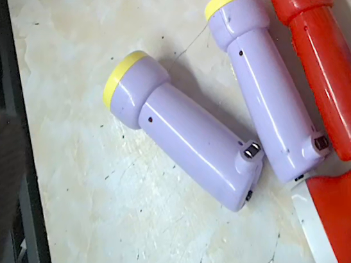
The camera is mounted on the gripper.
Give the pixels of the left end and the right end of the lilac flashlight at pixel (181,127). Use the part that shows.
(116,67) and (253,191)
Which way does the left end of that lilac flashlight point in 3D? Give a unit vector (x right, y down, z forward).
(-0.75, -0.58, 0.32)
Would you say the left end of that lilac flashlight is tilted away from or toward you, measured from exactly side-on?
Away
